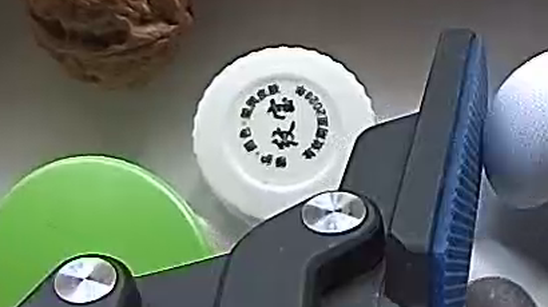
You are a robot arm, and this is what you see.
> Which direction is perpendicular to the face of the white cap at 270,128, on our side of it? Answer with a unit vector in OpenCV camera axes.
[-0.20, -0.28, -0.94]
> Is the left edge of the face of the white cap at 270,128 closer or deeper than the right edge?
deeper
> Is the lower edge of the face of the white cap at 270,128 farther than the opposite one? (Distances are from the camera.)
no
